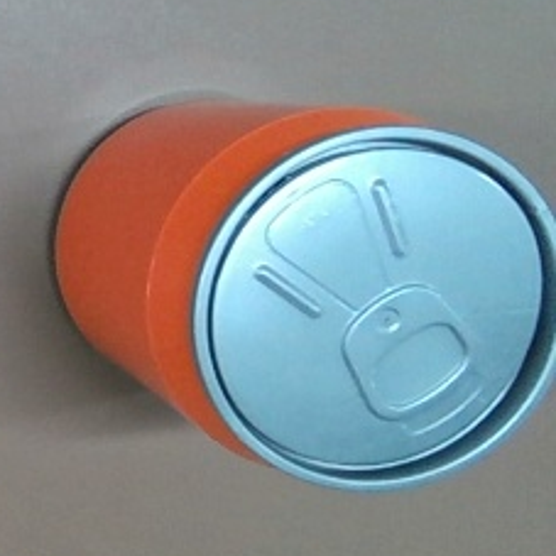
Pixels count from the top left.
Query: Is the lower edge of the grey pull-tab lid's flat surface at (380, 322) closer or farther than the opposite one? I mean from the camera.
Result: farther
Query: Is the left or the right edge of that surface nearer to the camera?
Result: the left edge
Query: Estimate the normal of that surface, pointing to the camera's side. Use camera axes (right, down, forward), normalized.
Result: [0.44, 0.22, -0.87]
